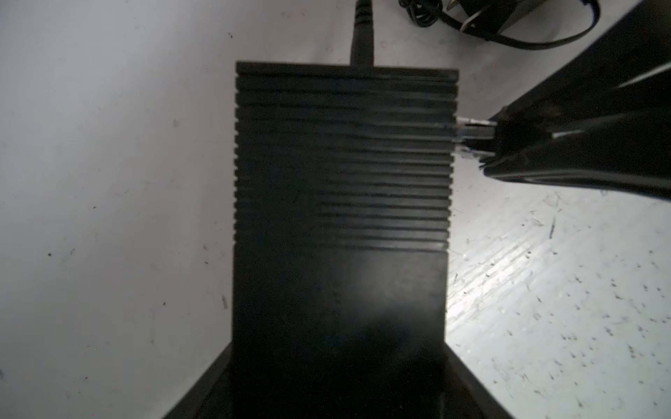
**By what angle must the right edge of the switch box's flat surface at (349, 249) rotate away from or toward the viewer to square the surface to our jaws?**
Turn it away from the viewer by 2°.

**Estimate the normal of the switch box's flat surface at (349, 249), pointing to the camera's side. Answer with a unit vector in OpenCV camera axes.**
(-0.01, 0.05, -1.00)

